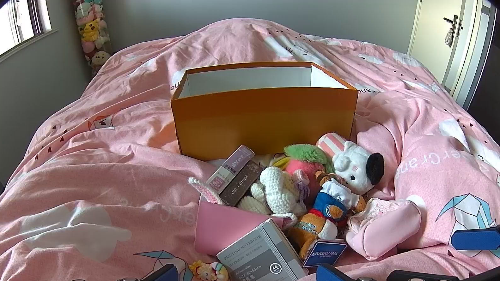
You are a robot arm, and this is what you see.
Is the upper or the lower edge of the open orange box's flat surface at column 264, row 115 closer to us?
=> upper
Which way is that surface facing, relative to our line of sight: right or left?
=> right
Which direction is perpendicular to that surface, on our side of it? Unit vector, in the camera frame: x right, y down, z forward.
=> [0.13, 0.47, -0.87]
